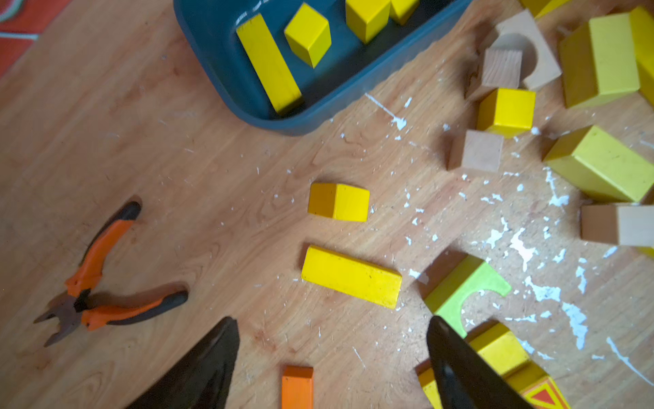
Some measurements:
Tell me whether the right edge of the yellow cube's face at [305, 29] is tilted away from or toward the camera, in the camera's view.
toward the camera
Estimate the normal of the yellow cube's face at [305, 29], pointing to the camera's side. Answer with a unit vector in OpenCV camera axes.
(-0.15, 0.03, -0.99)
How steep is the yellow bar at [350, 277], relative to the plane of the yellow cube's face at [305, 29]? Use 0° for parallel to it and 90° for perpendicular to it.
1 degree
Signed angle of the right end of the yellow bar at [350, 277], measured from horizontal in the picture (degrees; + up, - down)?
-18
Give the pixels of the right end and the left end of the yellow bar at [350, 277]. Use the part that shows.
[399, 294] and [304, 262]
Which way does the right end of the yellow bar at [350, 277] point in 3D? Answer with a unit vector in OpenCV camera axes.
(0.96, 0.27, -0.12)
